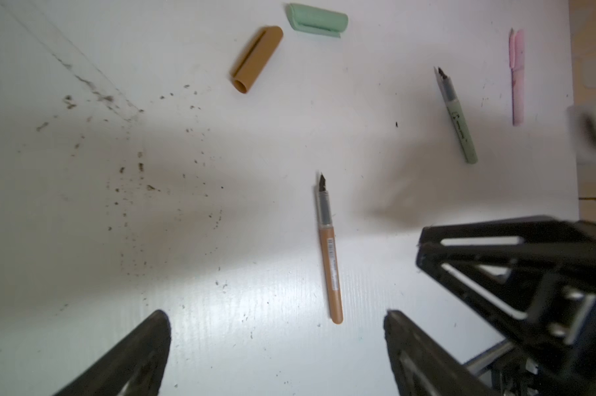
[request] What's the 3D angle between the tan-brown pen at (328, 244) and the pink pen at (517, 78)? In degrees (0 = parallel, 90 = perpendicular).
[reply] 7°
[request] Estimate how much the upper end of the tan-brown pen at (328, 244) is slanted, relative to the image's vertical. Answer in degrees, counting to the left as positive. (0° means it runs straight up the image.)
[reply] 7
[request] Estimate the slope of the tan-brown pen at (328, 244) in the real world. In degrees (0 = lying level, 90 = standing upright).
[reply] 1°
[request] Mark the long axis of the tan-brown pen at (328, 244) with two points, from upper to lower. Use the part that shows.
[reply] (319, 174) and (338, 323)
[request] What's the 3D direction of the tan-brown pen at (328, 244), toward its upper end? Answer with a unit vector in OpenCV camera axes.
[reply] [-0.14, -0.99, -0.02]
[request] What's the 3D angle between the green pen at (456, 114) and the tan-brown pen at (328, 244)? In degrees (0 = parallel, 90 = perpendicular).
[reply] 25°
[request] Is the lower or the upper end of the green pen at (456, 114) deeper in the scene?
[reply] lower
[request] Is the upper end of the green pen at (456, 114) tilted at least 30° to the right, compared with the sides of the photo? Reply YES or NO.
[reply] NO
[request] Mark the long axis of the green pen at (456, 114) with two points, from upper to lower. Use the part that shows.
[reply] (438, 65) and (474, 163)
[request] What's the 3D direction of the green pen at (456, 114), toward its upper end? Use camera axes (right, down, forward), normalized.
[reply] [-0.48, -0.84, -0.23]
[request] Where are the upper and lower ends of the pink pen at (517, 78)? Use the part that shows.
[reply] (516, 27) and (519, 124)
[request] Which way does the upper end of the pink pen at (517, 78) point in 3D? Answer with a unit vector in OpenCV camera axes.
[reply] [-0.02, -1.00, 0.00]
